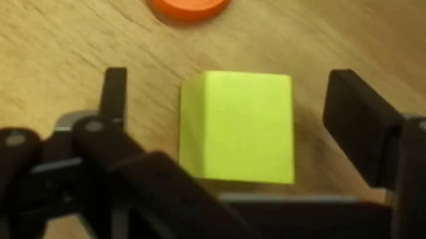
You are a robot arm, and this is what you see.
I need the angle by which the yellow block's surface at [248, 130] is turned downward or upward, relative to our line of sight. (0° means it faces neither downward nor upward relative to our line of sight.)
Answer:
Up by 5 deg
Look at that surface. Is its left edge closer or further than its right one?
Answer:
Closer
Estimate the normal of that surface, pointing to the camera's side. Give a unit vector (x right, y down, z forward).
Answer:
x=0.16, y=-0.10, z=-0.98
